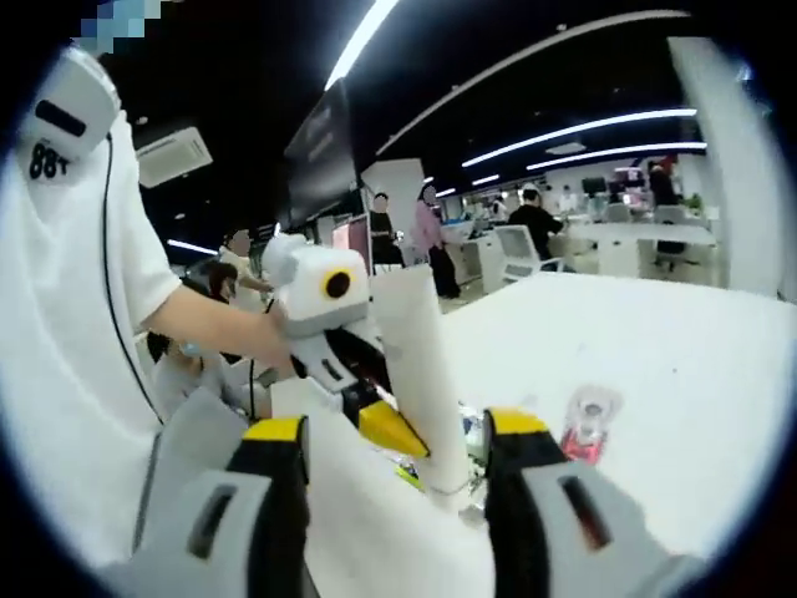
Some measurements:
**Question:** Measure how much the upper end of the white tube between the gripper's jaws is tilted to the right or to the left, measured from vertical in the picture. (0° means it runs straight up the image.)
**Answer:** to the left by 14°

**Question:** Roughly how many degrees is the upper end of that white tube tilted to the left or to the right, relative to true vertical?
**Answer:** to the left by 2°

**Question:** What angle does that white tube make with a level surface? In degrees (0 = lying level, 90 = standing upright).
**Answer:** 77°

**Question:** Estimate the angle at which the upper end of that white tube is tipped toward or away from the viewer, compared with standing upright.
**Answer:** away from the viewer by 13°

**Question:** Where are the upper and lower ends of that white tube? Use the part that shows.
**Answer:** x=395, y=270 and x=457, y=510

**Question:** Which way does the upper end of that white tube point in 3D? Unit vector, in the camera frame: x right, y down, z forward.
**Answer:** (-0.26, -0.97, -0.03)

